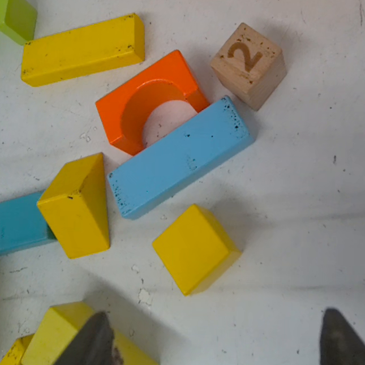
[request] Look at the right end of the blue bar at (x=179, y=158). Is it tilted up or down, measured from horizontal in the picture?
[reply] Up.
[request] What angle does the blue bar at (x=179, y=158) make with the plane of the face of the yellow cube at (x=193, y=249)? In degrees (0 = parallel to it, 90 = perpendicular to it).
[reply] 0°.
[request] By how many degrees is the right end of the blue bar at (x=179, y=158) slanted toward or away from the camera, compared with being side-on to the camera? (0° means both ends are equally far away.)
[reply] 12° toward.
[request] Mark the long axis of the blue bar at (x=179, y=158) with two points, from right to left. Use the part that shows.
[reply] (x=241, y=116) and (x=115, y=203)
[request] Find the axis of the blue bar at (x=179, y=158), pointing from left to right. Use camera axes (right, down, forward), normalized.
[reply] x=0.83, y=-0.52, z=-0.22
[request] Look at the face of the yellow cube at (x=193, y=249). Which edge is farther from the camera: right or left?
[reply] Left.
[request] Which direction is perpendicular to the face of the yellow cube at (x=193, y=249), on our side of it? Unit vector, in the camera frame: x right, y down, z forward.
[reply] x=-0.32, y=-0.14, z=-0.94
